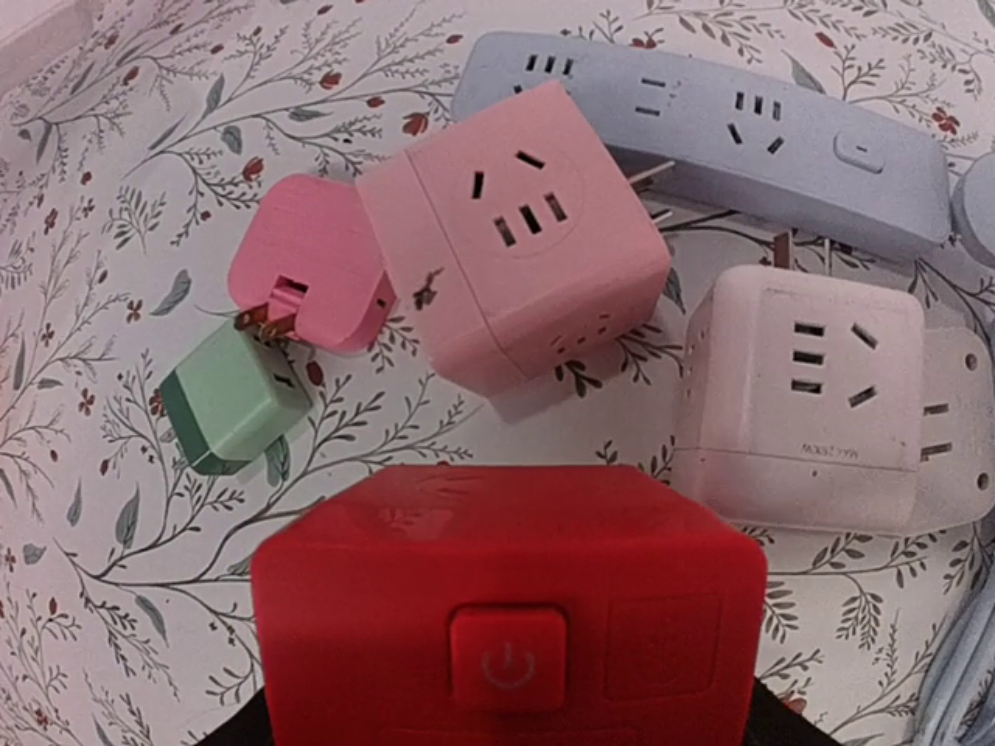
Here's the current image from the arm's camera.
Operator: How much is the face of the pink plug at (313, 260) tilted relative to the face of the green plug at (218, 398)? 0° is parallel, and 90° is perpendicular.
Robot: 3°
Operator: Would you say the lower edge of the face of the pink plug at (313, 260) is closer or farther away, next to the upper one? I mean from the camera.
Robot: closer
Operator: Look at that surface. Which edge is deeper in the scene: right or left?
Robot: left
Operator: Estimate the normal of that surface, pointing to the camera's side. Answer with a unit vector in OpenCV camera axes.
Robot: [-0.19, -0.13, -0.97]
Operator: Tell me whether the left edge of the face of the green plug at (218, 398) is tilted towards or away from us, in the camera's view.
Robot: away
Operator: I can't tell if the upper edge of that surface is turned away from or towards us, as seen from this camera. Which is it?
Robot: away
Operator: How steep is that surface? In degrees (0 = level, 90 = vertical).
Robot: 2°
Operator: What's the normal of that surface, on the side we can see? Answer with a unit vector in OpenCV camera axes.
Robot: [-0.15, -0.16, -0.98]
